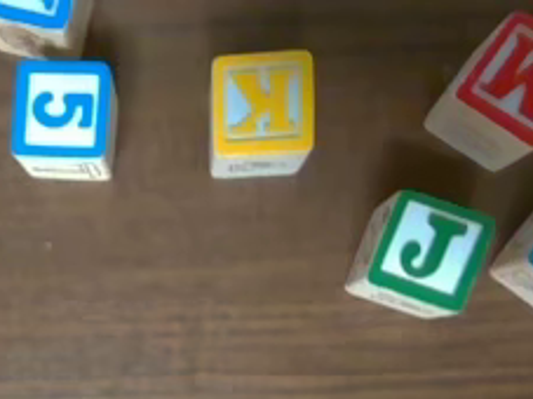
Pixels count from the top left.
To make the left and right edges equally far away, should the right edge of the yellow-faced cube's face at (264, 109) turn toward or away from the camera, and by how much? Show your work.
Normal (right, down, forward): x=0.09, y=-0.18, z=-0.98
Result: turn it 5 deg toward the camera

